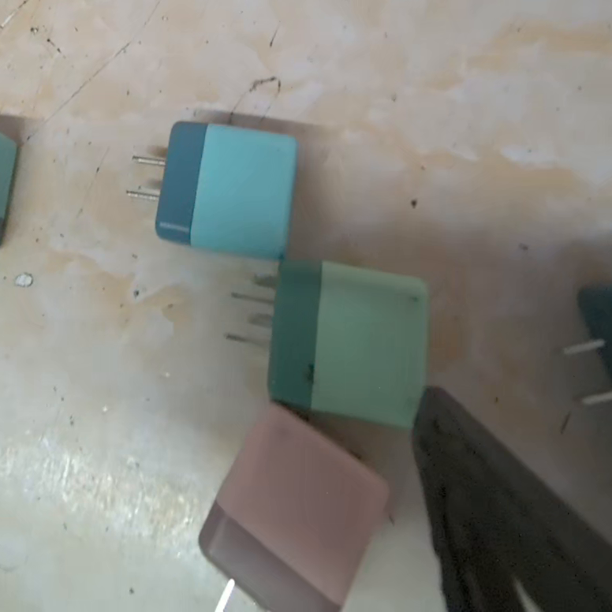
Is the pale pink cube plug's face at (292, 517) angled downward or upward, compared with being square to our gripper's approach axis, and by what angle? upward by 44 deg
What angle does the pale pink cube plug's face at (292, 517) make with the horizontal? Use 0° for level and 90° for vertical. 3 deg
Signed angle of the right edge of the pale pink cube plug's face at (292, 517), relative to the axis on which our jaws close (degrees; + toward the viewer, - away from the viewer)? 11
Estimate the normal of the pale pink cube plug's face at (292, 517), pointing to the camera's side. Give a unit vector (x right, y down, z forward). [0.04, 0.00, -1.00]
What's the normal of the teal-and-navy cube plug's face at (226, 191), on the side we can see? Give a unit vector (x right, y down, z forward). [0.05, 0.03, -1.00]
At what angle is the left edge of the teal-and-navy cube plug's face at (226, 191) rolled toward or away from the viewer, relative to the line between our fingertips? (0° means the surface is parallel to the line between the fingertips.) away from the viewer by 11 deg
